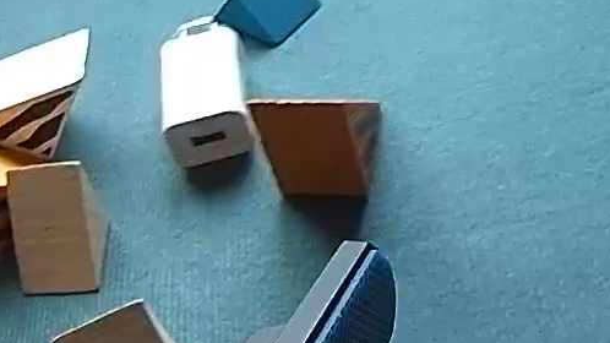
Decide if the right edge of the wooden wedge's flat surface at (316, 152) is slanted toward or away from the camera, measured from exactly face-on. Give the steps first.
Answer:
Normal (right, down, forward): (-0.16, 0.76, -0.63)
Result: Toward
